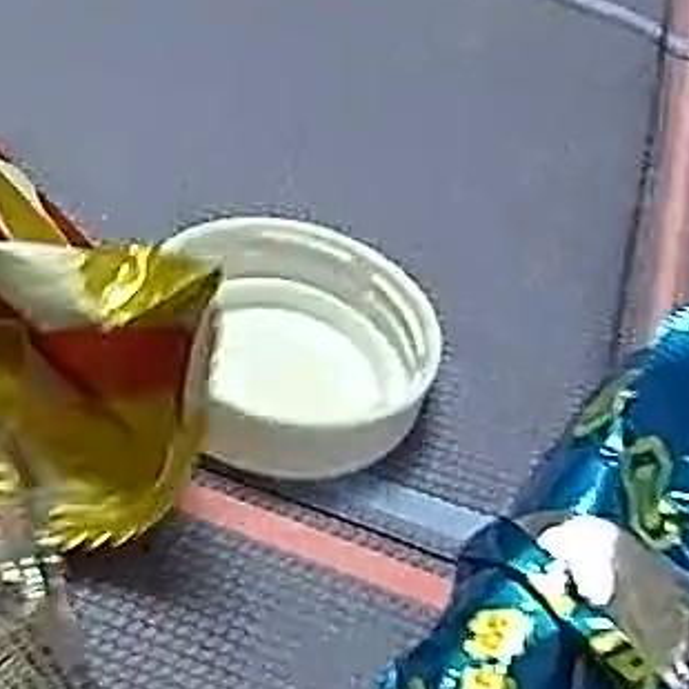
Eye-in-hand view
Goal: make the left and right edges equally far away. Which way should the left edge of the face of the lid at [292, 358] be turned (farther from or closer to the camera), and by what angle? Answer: Turn it 5° farther from the camera
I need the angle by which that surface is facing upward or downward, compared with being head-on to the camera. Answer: 38° upward
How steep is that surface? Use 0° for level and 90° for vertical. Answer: 11°
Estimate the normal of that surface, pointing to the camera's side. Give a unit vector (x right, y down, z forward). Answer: [0.10, -0.63, -0.77]
